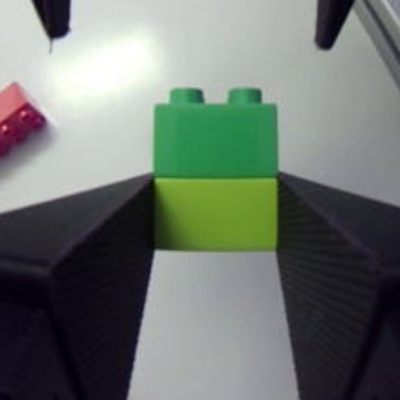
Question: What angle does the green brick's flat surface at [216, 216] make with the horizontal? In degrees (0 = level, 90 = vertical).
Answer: 17°

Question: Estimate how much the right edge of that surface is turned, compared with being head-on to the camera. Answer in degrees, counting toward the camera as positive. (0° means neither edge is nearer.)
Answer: 1

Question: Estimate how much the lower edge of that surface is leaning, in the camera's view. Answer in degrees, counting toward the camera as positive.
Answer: -12

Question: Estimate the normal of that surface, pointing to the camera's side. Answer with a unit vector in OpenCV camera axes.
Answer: [-0.05, 0.16, -0.99]

